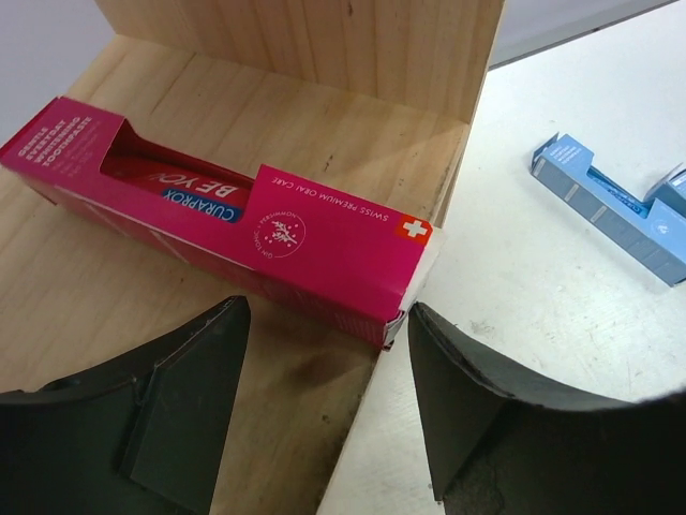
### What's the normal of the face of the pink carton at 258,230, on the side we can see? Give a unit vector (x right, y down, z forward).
[-0.15, -0.34, -0.93]

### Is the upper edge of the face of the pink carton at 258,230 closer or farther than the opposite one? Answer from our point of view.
farther

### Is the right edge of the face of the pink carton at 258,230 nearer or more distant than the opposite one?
nearer

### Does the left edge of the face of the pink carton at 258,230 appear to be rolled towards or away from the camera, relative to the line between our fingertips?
away from the camera

